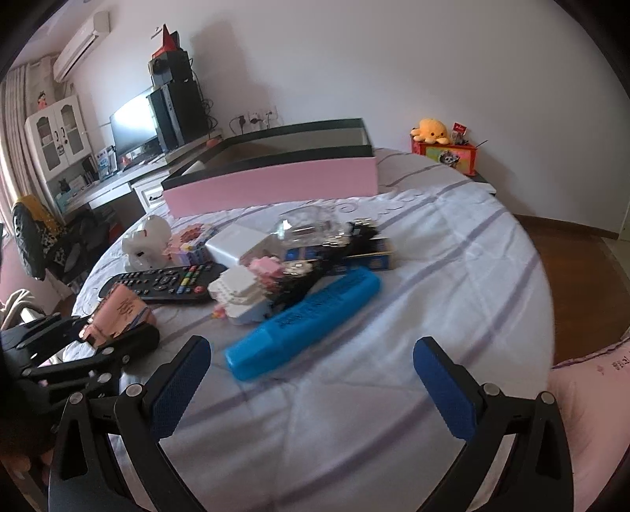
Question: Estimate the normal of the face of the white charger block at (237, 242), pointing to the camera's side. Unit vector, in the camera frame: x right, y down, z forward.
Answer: x=-0.11, y=-0.77, z=-0.63

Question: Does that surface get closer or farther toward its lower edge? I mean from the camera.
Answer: Closer

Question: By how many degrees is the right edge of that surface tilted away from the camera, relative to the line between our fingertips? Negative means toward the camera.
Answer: -8

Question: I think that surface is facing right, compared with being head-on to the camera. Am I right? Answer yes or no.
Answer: No

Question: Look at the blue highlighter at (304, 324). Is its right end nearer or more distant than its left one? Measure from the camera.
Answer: More distant

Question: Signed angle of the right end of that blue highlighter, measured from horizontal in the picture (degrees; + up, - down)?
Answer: 34

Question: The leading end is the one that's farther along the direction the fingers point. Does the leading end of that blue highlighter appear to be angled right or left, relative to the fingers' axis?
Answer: Right

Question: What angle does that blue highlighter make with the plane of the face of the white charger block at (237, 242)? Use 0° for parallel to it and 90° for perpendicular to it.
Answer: 1 degree

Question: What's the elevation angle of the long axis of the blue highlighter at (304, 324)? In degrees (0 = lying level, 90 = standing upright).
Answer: 0 degrees

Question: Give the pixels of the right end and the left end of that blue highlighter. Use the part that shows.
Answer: (376, 273) and (231, 371)

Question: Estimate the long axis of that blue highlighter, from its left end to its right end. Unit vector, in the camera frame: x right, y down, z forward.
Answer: x=0.79, y=-0.46, z=0.40

